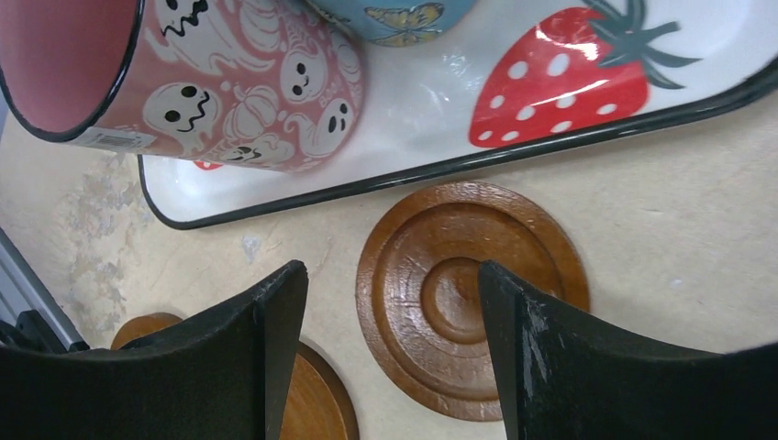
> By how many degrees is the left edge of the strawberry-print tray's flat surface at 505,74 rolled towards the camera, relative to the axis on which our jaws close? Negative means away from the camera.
-26
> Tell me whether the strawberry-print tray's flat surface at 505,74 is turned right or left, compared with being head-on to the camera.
left
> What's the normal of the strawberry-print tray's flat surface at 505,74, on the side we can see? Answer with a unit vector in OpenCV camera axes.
[-0.46, 0.00, -0.89]
